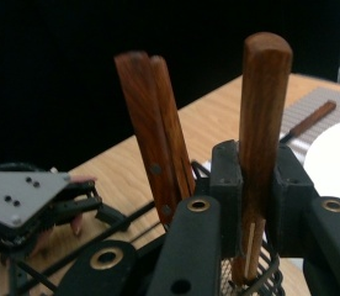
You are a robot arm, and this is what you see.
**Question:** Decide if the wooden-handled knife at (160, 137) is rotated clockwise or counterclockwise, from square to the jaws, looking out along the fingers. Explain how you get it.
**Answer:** Ends: upper (137, 50); lower (182, 219)
Axis, lower to upper (right, down, forward): [-0.24, -0.94, -0.23]
Fingers: [0.19, -0.30, 0.94]
Result: counterclockwise

